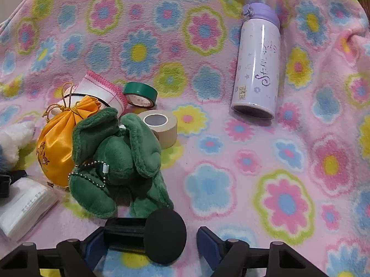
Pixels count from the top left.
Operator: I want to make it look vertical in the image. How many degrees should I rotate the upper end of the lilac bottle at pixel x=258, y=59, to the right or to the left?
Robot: Turn it 3 degrees left.
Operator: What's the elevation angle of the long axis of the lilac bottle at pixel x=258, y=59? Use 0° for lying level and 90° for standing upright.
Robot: 48 degrees.
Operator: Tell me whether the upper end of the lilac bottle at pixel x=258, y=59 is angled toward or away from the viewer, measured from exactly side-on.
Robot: Away.
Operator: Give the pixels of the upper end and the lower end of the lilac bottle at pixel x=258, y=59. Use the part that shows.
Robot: x=258, y=2 and x=252, y=116
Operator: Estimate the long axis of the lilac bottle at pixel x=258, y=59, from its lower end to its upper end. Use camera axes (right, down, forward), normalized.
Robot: (0.20, -0.98, 0.07)
